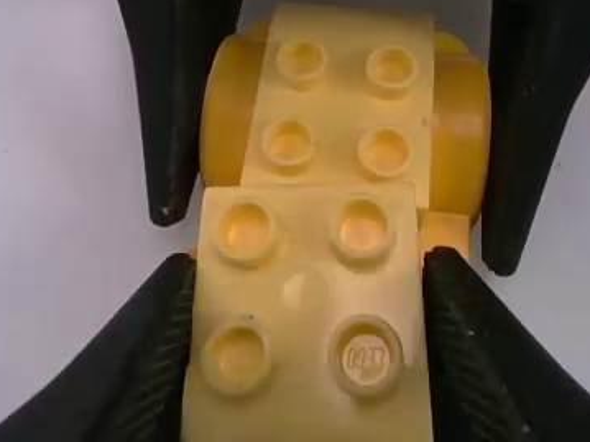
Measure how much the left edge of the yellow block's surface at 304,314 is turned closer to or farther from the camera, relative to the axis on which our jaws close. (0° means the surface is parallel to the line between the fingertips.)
0 degrees
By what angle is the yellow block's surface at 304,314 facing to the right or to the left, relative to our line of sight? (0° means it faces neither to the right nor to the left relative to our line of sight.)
left by 1 degree
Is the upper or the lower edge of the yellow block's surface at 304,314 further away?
upper
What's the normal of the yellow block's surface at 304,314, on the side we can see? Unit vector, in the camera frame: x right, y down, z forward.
(-0.04, -0.38, -0.93)
